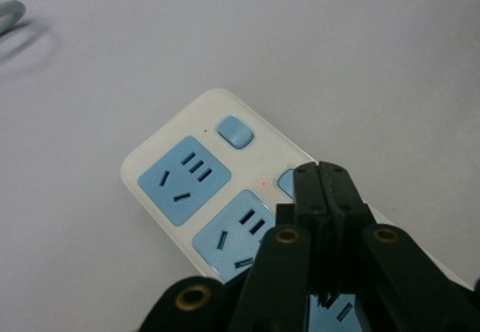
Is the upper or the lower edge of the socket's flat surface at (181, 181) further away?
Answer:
The upper edge.
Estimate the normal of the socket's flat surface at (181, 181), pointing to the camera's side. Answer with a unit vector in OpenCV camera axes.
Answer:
x=-0.21, y=-0.41, z=-0.89
